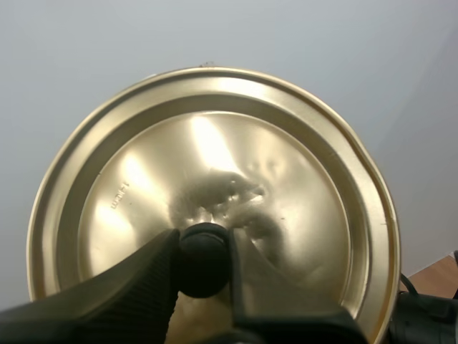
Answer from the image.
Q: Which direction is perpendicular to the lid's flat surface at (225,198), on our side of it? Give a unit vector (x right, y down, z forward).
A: (-0.07, -0.06, -1.00)
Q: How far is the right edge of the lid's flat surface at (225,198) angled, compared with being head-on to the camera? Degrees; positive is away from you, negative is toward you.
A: -5
